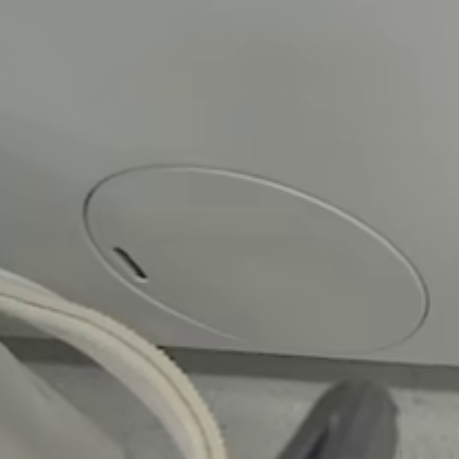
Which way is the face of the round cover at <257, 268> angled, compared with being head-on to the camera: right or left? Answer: Left.
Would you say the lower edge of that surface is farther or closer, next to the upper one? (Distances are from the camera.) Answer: Farther.
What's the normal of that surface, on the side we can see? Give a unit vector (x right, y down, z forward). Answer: [-0.31, 0.81, -0.49]
